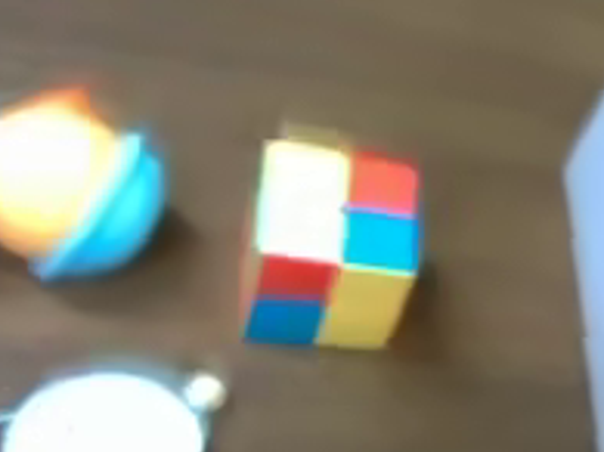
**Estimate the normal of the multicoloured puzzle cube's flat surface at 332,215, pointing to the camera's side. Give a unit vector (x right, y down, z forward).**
(0.17, -0.63, -0.76)

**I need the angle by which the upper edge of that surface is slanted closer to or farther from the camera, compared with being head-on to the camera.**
farther from the camera by 40 degrees

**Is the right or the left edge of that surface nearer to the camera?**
the left edge

